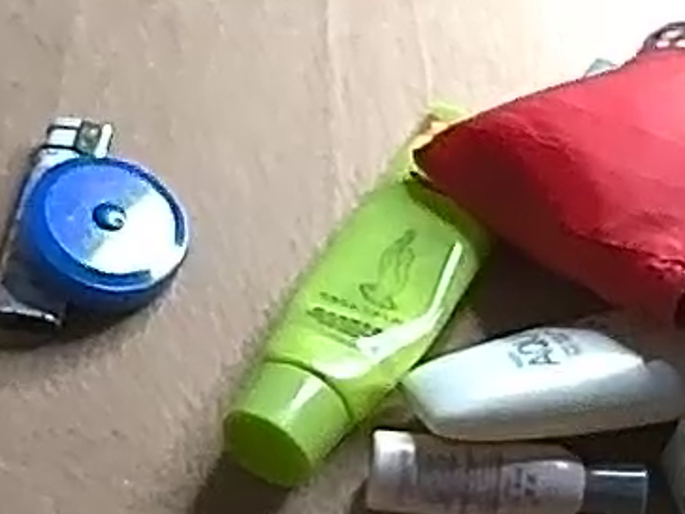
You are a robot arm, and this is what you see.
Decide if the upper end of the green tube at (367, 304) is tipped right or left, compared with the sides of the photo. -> Right.
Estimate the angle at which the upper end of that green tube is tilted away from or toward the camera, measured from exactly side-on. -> Away from the camera by 45 degrees.
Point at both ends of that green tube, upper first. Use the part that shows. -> (476, 128) and (256, 479)
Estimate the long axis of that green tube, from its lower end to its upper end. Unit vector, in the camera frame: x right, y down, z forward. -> x=0.40, y=-0.59, z=0.70
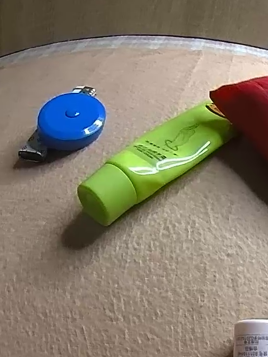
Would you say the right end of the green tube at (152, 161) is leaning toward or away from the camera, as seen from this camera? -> Away from the camera.
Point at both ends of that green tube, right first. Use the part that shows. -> (225, 114) and (85, 216)
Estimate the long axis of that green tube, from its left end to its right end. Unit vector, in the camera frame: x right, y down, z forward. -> x=0.65, y=-0.51, z=0.57
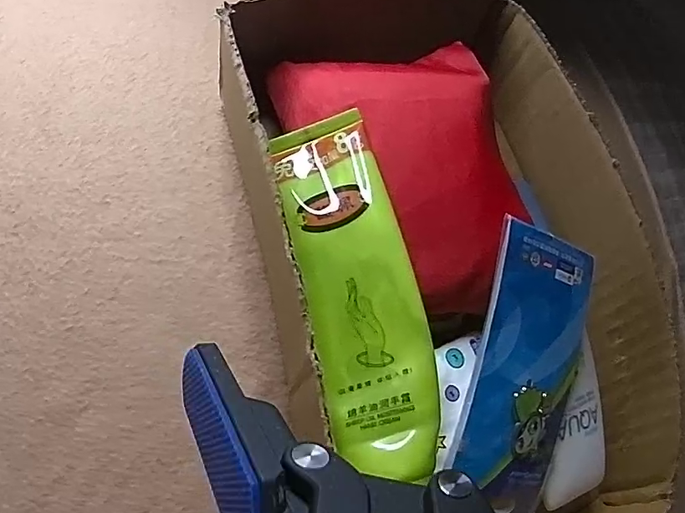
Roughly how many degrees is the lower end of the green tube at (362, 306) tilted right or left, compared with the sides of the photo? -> Right by 12 degrees.
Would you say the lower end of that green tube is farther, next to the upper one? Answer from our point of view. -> No.
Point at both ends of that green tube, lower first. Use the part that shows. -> (389, 491) and (310, 124)
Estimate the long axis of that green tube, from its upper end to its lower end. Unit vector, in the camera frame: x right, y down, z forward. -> x=0.24, y=0.90, z=-0.37
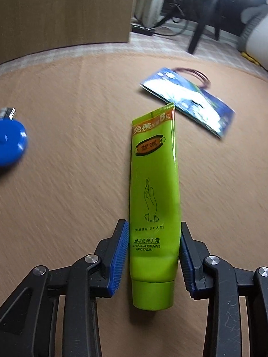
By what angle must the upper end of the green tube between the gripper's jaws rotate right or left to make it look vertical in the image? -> 0 degrees.
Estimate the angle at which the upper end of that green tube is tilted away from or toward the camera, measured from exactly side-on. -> Away from the camera by 18 degrees.
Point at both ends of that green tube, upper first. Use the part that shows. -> (153, 102) and (152, 310)
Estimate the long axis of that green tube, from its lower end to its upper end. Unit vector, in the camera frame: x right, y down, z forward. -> x=0.04, y=-0.93, z=0.37
